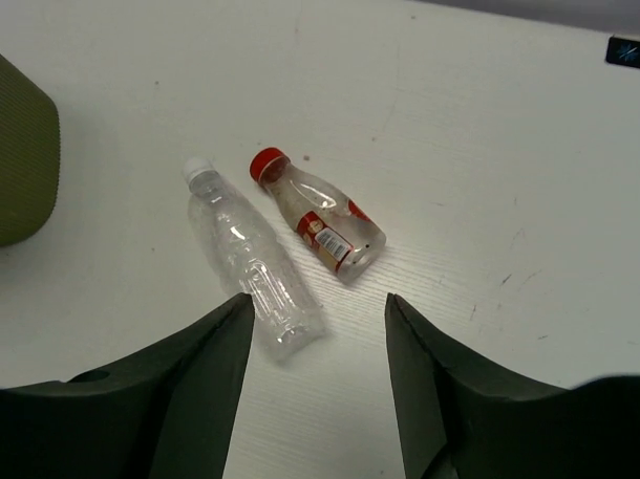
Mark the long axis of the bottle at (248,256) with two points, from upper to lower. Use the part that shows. (183,163) and (310,344)
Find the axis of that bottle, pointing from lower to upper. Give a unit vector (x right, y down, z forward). (-0.58, -0.76, 0.29)
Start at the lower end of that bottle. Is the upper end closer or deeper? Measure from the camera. deeper
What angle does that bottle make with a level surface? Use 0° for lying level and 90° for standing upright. 0 degrees
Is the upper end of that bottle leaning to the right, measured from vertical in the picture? no
